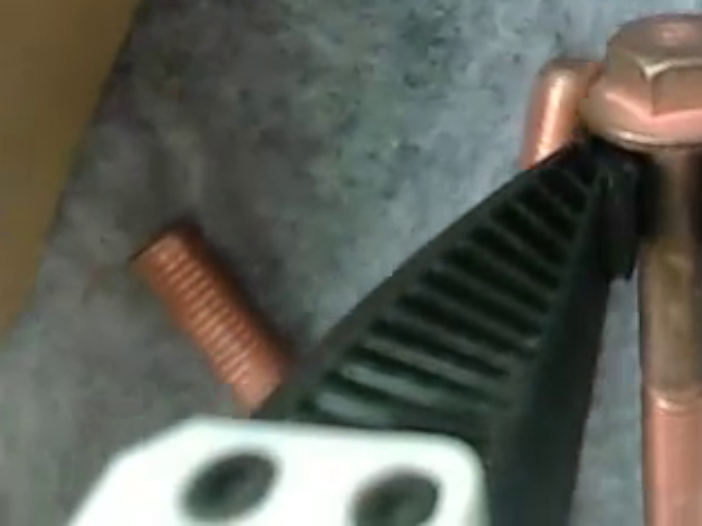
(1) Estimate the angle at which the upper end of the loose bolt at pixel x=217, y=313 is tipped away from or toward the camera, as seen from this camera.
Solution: 5° toward.
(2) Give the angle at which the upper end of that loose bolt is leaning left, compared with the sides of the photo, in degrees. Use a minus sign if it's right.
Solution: 37
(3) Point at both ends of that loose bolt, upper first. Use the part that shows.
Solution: x=157, y=234 and x=276, y=392
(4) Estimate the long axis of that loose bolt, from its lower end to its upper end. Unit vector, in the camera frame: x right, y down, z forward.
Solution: (-0.59, -0.80, -0.11)
